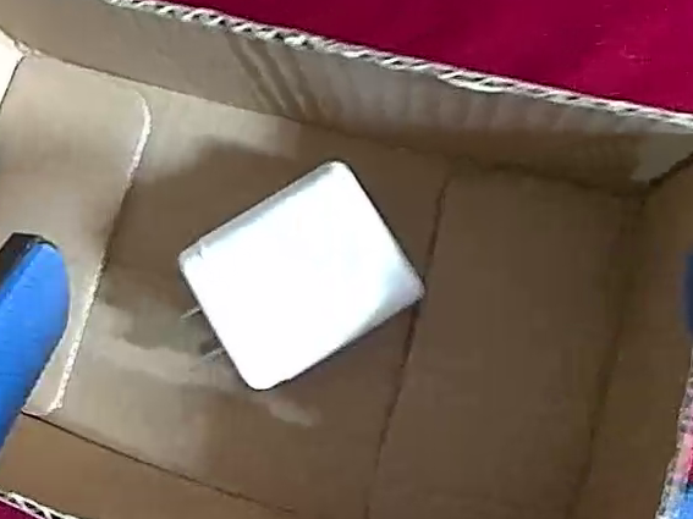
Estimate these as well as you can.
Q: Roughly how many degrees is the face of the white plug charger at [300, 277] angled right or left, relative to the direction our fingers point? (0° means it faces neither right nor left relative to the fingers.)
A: 0°
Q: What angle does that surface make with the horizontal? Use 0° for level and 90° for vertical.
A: 12°
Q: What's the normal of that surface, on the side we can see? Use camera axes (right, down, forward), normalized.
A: [-0.06, 0.13, -0.99]
